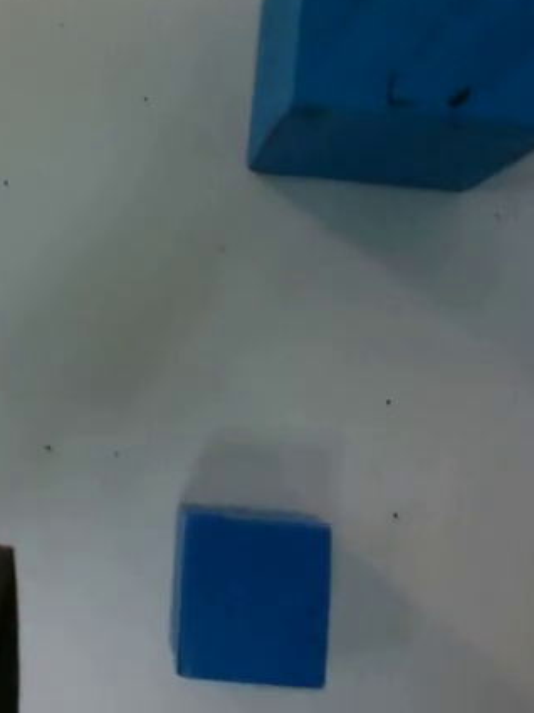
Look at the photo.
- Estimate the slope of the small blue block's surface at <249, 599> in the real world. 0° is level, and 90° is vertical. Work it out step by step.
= Normal (right, down, forward): [0.17, -0.07, -0.98]
Up: [0.19, -0.08, -0.98]
Result: 2 degrees
